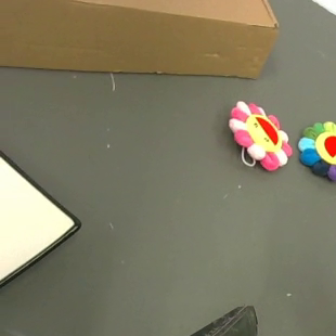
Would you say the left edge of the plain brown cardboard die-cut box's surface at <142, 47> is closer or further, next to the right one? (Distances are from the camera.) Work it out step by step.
Normal (right, down, forward): [0.32, 0.78, -0.53]
Result: Closer

